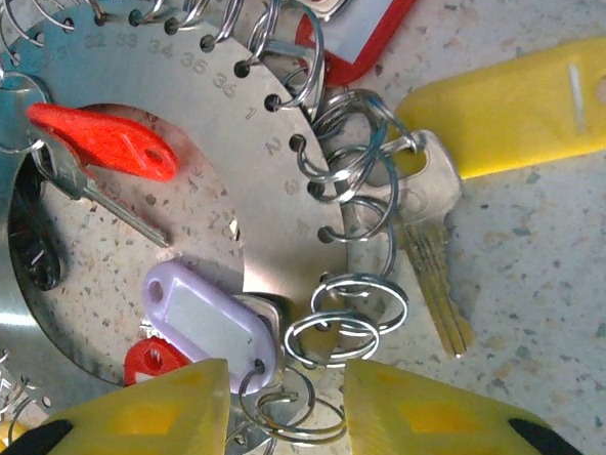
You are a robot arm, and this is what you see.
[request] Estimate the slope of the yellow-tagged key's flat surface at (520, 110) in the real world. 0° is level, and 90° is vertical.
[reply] 0°
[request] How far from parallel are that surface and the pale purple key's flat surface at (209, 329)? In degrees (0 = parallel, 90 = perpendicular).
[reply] 4°
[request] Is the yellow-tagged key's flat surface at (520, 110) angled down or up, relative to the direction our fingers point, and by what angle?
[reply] up by 18°
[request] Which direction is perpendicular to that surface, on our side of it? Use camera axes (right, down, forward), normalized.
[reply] (-0.29, 0.13, -0.95)
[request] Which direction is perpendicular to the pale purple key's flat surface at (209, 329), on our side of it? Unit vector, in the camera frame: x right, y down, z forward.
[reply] (-0.34, 0.08, -0.94)
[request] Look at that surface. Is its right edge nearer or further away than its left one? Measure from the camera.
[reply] nearer
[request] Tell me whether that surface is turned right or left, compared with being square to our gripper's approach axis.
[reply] left
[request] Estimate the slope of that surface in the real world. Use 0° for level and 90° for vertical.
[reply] 4°
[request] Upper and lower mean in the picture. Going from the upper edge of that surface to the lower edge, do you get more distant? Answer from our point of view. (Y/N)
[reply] Y
